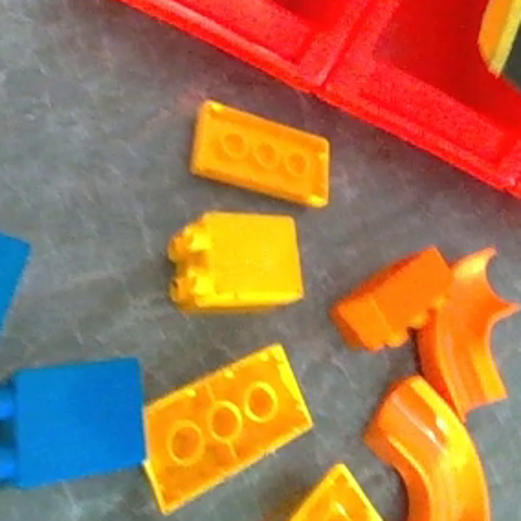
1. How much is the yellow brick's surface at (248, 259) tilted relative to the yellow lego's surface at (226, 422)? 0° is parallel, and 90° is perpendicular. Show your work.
Normal (right, down, forward): x=0.47, y=-0.23, z=-0.85
Other normal: x=0.50, y=-0.22, z=-0.84
Result: 2 degrees
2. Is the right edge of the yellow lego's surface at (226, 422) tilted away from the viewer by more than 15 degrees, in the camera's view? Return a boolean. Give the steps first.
Normal (right, down, forward): x=0.50, y=-0.22, z=-0.84
Result: true
